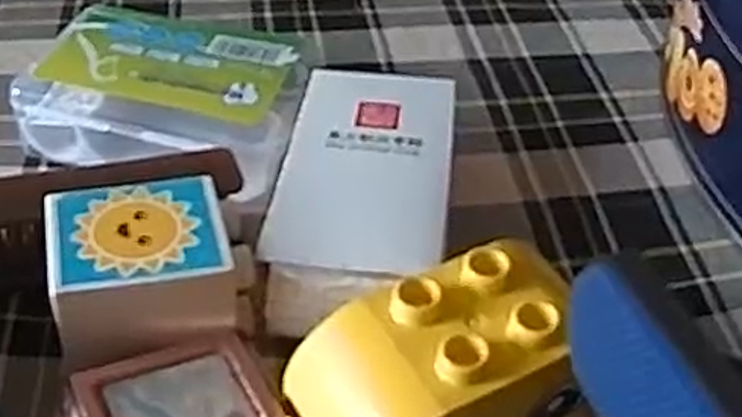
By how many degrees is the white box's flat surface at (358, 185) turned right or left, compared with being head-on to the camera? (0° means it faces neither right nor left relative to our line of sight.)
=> 5 deg right
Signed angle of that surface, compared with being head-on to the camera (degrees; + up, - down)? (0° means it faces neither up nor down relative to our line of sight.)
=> 49
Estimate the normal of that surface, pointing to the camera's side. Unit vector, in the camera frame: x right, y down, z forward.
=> (0.07, -0.74, -0.67)
